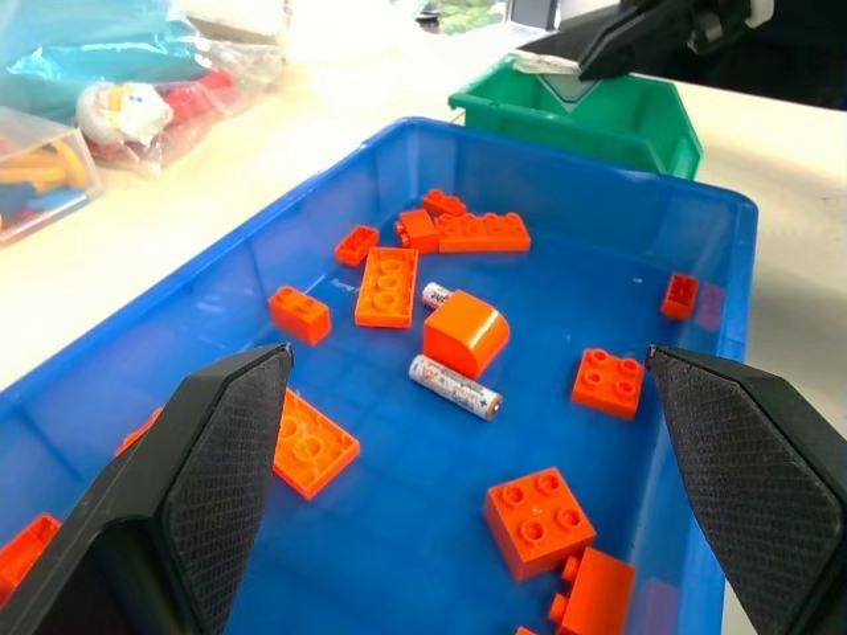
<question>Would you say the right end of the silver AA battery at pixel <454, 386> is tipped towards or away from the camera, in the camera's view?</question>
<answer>towards the camera</answer>
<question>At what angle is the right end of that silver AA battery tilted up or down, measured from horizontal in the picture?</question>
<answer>down by 27 degrees</answer>
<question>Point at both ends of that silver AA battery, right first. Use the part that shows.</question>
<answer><498, 409> and <411, 364></answer>
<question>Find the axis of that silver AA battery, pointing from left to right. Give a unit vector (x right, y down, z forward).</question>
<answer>x=0.83, y=0.39, z=-0.39</answer>
